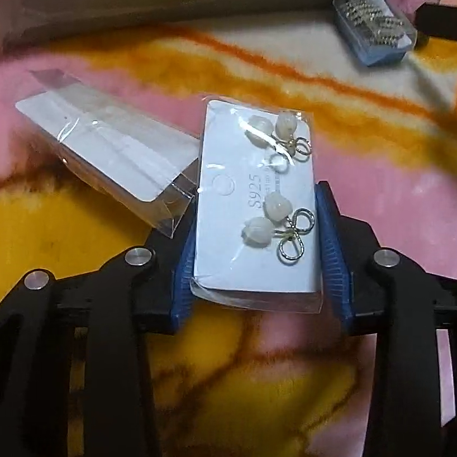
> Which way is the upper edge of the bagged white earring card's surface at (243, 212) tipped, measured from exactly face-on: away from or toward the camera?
away
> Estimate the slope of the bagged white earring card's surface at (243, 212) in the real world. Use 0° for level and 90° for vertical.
1 degree
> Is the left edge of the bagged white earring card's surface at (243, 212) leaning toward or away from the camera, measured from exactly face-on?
toward
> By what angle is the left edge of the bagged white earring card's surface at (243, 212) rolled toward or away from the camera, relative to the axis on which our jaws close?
toward by 10 degrees
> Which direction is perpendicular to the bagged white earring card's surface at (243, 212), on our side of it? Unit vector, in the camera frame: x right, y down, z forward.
[0.10, -0.20, -0.98]
